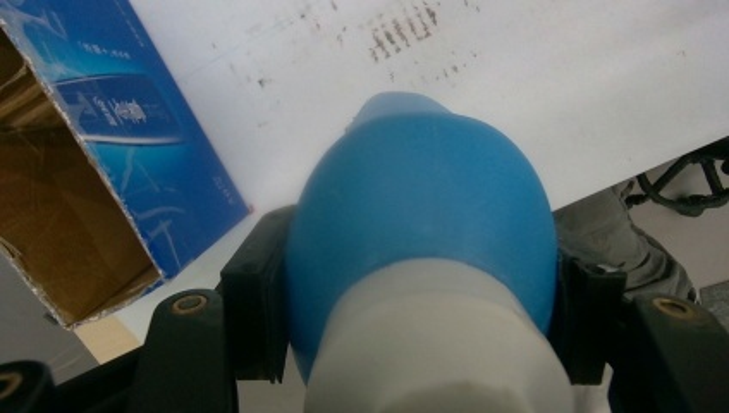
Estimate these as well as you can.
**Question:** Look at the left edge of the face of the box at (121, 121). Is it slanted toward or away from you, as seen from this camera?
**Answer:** Toward.

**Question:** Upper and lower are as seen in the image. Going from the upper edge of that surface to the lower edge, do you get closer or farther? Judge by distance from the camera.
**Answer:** Closer.

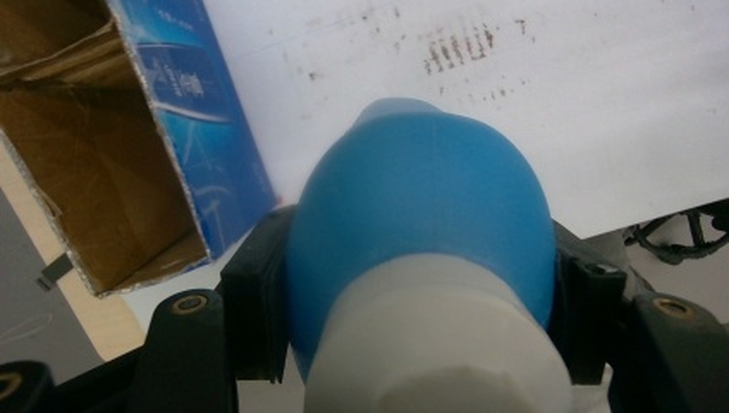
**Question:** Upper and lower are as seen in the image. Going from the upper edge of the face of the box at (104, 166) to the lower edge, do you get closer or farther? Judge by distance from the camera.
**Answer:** Closer.

